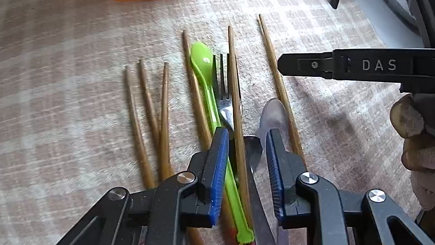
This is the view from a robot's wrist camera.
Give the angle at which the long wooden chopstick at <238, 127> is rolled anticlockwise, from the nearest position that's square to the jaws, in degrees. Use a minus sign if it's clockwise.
7

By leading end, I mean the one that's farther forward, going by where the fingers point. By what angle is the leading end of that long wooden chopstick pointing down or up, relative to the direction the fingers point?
51° up.

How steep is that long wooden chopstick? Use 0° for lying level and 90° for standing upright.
2°.

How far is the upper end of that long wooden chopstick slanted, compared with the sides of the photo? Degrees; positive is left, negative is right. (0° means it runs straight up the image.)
5

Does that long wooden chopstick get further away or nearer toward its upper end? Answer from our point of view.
Further away.

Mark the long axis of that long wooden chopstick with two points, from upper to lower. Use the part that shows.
<229, 25> and <248, 228>

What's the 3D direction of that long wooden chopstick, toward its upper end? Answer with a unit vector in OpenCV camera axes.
x=-0.06, y=-0.97, z=0.22

